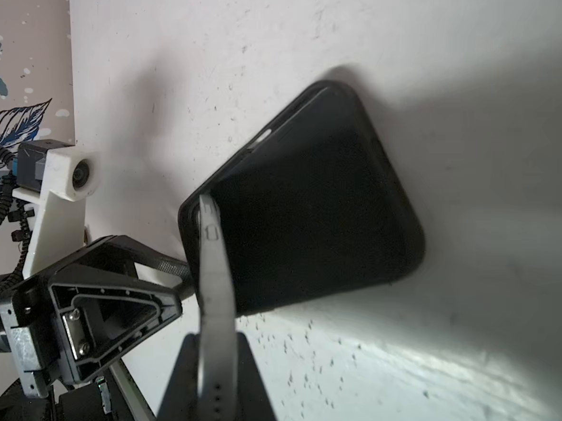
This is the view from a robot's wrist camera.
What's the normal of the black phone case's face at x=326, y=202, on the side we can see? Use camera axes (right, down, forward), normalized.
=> [-0.67, 0.15, -0.72]
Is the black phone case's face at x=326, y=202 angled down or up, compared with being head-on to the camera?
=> Down.
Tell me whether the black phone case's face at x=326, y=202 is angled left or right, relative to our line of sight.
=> Left.
